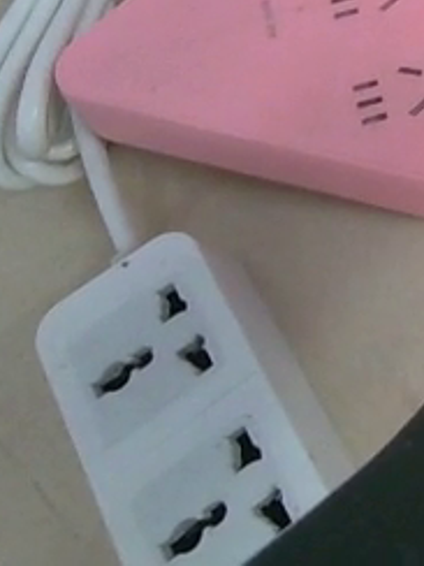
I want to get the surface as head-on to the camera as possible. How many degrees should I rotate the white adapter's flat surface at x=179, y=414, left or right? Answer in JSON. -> {"turn": "right", "degrees": 30}
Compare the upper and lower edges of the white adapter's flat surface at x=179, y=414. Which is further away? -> The upper edge
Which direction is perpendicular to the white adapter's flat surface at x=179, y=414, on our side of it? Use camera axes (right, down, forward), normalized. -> x=-0.48, y=-0.26, z=-0.84
